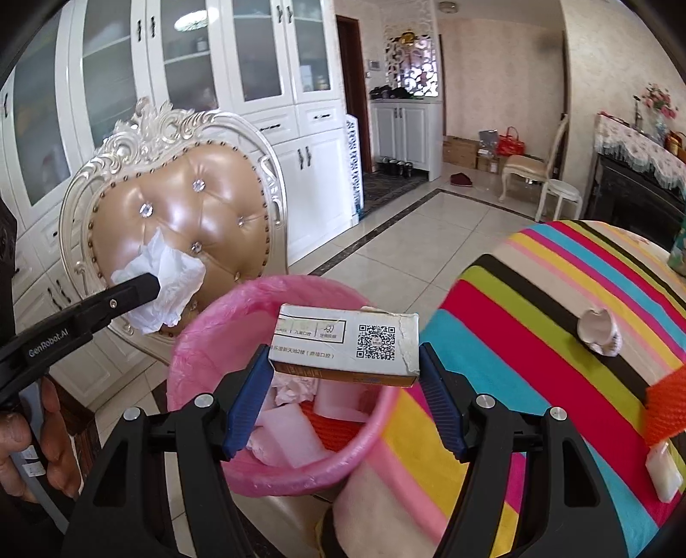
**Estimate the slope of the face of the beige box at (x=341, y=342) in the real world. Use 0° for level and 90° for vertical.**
13°

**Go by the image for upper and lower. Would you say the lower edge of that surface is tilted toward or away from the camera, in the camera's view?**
toward

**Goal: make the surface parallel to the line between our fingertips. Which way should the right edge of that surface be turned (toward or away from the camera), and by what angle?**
turn it 2° away from the camera

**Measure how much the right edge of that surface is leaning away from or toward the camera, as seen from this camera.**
3° toward

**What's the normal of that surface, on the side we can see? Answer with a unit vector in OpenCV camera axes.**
(-0.05, -0.62, -0.78)

